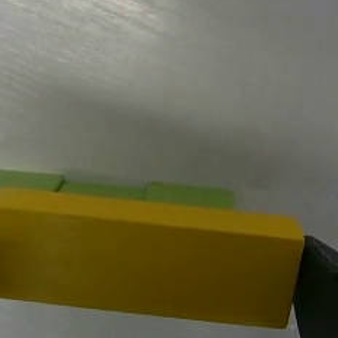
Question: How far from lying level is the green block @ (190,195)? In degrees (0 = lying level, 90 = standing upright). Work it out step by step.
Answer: Ends: left (146,191); right (234,199)
Axis, right to left (right, down, forward): [-1.00, -0.10, -0.01]
Up: [-0.06, 0.31, -0.95]
Result: 2°

